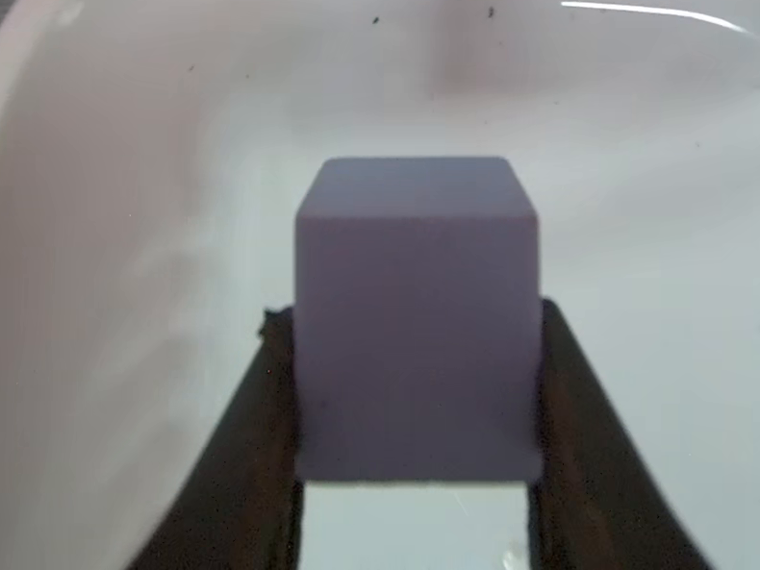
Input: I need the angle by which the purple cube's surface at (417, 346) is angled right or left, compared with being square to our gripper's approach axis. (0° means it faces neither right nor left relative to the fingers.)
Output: 0 degrees.
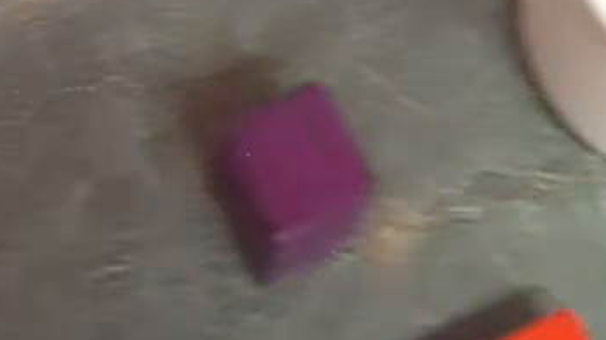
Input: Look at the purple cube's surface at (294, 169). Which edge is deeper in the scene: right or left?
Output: Right.
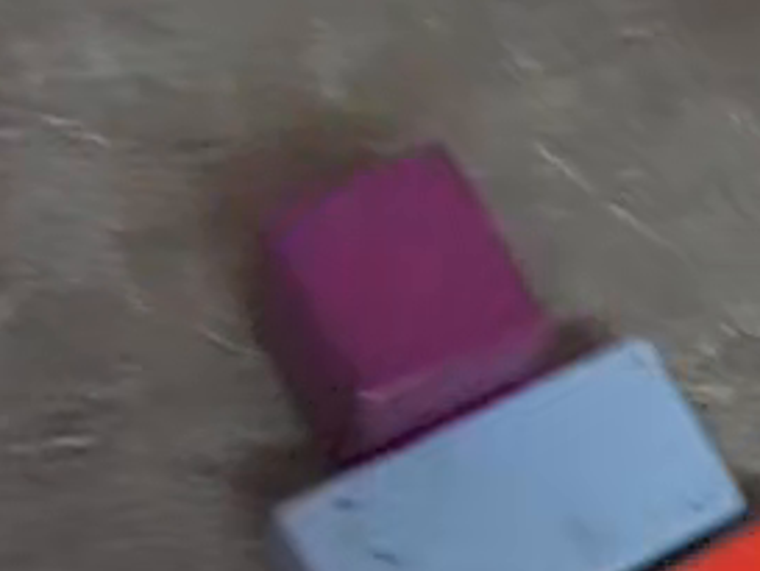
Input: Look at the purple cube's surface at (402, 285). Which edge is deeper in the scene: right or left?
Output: Right.
